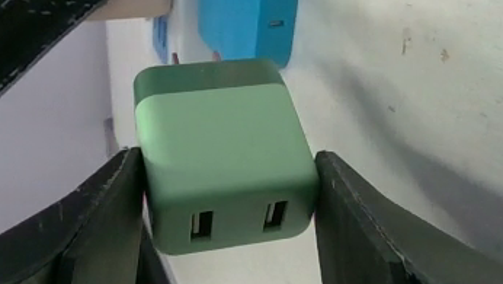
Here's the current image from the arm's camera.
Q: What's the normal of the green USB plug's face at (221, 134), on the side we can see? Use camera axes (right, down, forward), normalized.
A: x=0.10, y=-0.64, z=-0.76
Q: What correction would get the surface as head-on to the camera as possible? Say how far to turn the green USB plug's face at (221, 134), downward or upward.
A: Turn it down by 40°.
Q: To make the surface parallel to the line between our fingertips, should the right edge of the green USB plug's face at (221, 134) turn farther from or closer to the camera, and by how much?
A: Turn it closer to the camera by 5°.
